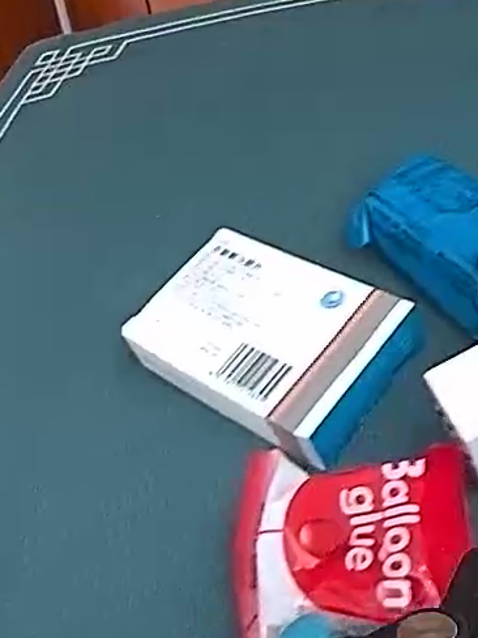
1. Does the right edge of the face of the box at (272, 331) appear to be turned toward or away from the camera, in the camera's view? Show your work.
Normal (right, down, forward): x=-0.33, y=-0.67, z=-0.67
Result: Toward the camera
